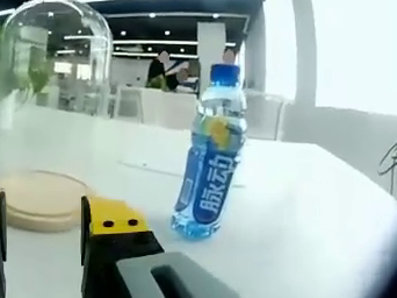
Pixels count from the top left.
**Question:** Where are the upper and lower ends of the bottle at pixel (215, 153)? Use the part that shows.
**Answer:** (229, 64) and (185, 237)

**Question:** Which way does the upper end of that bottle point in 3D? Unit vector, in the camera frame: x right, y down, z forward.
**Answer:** (0.21, -0.96, -0.18)

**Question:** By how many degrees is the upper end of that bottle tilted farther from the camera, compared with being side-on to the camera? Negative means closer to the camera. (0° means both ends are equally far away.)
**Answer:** -12

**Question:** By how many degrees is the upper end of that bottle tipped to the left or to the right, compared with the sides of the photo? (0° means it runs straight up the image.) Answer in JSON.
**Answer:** {"direction": "right", "degrees": 14}

